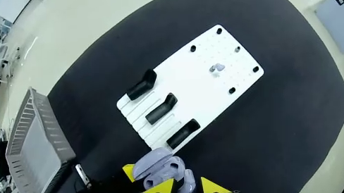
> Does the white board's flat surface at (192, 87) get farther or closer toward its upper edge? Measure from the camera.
farther
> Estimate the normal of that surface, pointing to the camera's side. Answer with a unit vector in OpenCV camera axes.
(-0.08, -0.19, -0.98)
